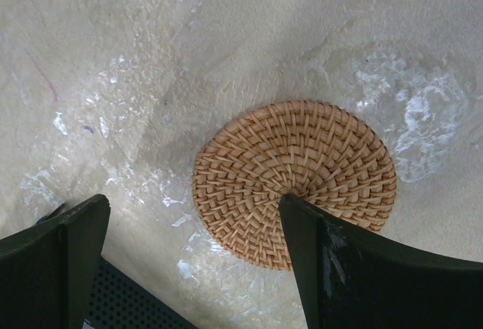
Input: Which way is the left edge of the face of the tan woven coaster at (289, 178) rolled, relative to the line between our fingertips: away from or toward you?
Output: Away from me
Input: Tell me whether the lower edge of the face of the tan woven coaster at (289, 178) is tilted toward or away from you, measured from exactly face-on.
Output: Away from me
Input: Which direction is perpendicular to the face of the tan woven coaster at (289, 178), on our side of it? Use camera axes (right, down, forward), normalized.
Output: (-0.10, 0.38, -0.92)
